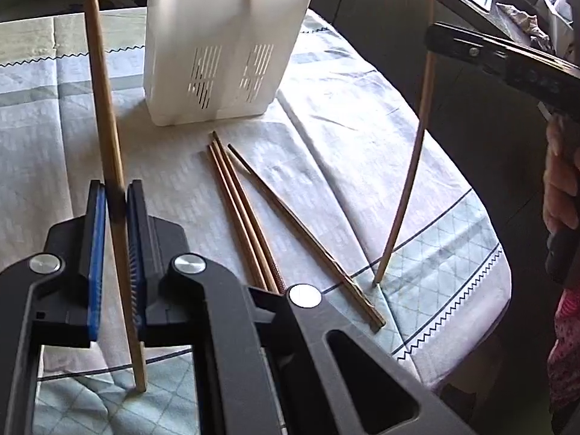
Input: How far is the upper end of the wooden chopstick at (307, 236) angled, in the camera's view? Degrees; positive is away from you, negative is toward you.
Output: 5
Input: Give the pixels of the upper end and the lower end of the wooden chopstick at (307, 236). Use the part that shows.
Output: (227, 146) and (382, 326)
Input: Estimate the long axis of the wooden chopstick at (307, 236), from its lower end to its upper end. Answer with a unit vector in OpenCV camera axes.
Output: x=-0.66, y=-0.73, z=0.15
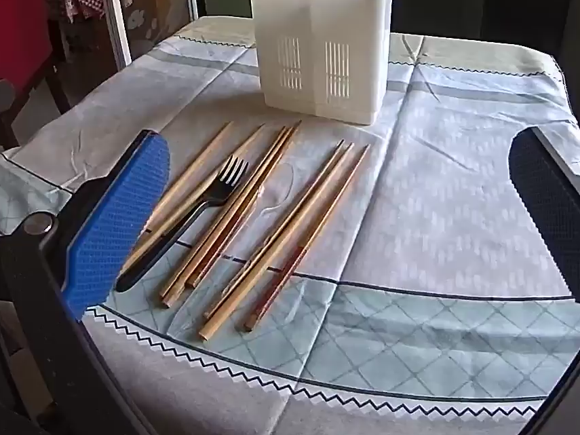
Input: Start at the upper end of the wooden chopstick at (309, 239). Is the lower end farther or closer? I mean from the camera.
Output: closer
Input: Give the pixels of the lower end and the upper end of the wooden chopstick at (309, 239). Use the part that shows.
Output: (245, 330) and (369, 145)
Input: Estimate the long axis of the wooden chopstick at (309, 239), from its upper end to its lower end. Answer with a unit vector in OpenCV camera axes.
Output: x=-0.49, y=0.68, z=-0.55
